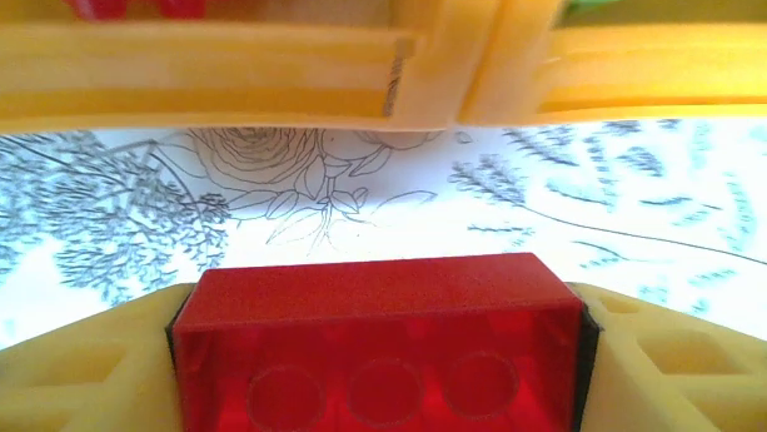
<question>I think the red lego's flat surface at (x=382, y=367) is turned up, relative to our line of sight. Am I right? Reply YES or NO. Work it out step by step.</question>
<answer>Normal (right, down, forward): x=0.11, y=0.24, z=-0.96
Result: NO</answer>
